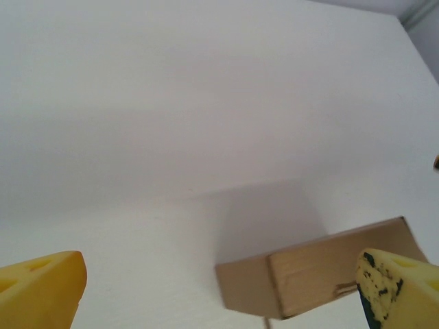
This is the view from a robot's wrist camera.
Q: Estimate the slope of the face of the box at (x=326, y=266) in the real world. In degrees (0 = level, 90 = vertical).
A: 1 degree
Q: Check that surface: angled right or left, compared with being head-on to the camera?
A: right
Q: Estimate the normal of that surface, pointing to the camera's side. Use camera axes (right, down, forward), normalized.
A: [0.34, -0.38, -0.86]
